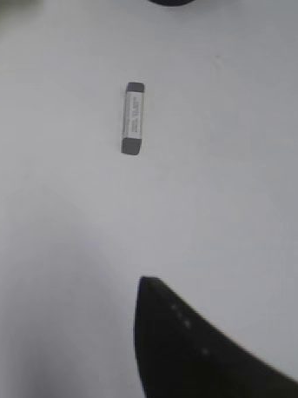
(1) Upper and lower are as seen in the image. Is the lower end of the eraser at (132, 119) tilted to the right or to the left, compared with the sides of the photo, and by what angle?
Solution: 3° to the left
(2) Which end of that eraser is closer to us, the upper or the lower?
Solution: the lower end
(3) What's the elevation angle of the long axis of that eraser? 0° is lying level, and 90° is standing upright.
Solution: 2°
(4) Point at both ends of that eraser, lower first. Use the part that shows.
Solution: (131, 154) and (134, 82)
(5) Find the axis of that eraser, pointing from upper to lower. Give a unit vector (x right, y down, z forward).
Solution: [-0.04, 0.97, -0.26]
